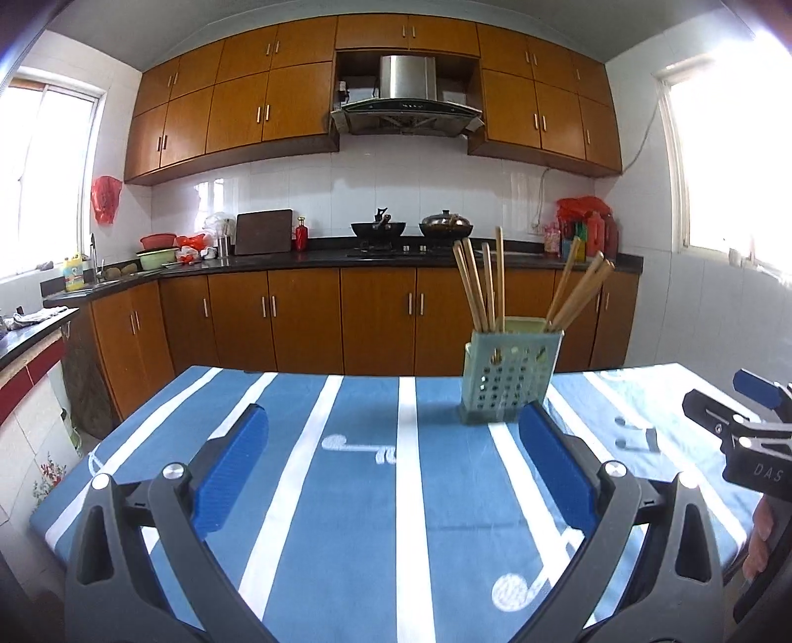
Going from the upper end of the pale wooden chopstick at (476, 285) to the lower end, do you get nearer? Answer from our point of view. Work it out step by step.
Ends: lower (485, 332); upper (465, 237)
Axis, upper to lower (right, down, forward): x=0.32, y=0.77, z=0.56
Result: no
